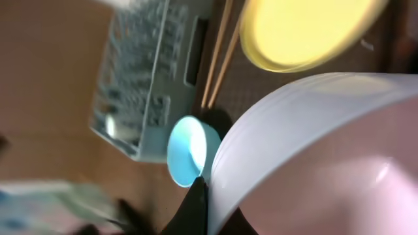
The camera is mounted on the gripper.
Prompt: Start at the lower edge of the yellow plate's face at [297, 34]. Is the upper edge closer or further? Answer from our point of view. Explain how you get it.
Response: Normal (right, down, forward): (-0.77, -0.16, -0.62)
Result: further

